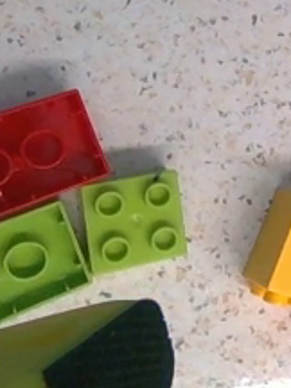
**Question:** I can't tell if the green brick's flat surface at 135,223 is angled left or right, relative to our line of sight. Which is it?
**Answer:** right

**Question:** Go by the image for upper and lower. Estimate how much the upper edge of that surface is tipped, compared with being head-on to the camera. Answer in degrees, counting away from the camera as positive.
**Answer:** -6

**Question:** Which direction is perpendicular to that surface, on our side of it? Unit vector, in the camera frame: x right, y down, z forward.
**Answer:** (0.17, 0.08, -0.98)

